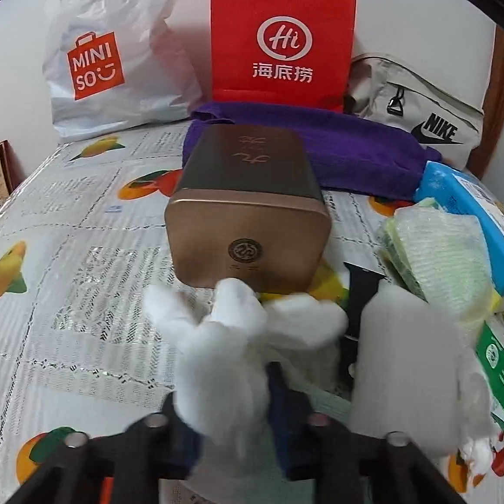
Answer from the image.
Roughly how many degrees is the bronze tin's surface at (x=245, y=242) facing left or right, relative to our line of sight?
Left by 2°.
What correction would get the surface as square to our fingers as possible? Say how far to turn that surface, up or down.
Turn it up by 37°.
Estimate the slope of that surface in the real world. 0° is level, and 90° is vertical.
87°.
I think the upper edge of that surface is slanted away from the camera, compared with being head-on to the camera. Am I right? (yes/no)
No.
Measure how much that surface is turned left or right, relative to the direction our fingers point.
Left by 4°.
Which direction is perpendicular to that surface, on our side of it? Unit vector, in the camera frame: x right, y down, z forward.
x=0.00, y=0.66, z=-0.75
